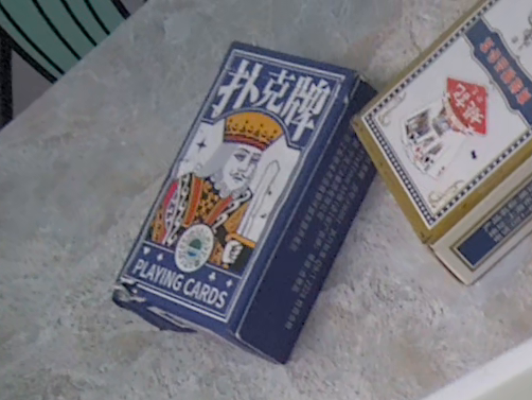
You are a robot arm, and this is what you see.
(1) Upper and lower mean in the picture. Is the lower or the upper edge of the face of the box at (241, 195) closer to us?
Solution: Lower
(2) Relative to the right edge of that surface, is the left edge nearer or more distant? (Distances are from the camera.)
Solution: More distant
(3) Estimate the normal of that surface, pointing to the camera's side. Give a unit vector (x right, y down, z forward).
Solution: (-0.67, -0.53, -0.51)
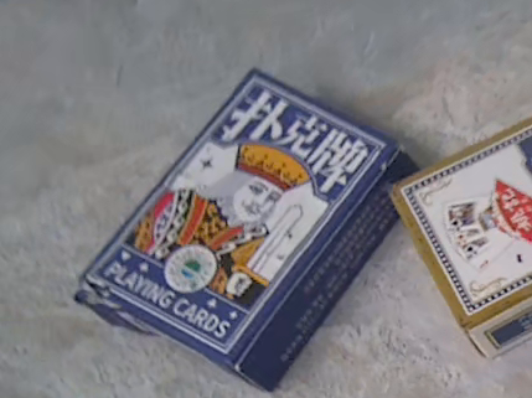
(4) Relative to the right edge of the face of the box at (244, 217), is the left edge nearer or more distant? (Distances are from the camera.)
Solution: More distant
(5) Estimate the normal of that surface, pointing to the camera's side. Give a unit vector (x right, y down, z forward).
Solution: (-0.47, -0.53, -0.71)
